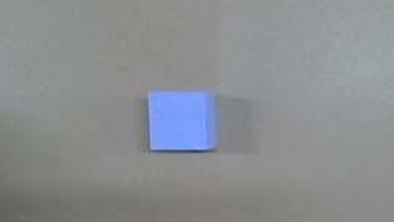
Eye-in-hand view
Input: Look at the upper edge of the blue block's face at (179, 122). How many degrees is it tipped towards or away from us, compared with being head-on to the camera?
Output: towards us by 3 deg
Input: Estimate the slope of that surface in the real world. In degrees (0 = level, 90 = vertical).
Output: 1 deg
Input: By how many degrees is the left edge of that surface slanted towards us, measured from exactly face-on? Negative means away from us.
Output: -13
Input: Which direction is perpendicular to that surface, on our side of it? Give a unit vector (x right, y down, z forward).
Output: [-0.19, 0.03, -0.98]
